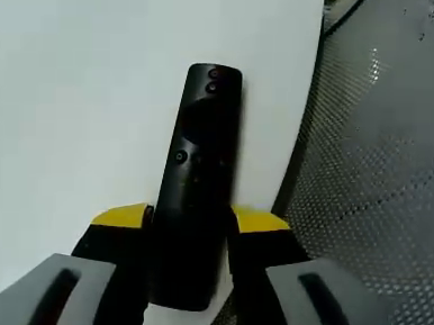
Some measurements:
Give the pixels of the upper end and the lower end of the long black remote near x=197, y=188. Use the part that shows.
x=215, y=64 and x=175, y=308

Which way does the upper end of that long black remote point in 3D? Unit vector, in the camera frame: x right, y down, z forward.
(0.13, -0.98, 0.18)

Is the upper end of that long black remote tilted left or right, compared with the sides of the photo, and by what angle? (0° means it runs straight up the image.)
9 degrees right

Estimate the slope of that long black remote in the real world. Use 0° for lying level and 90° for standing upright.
5 degrees

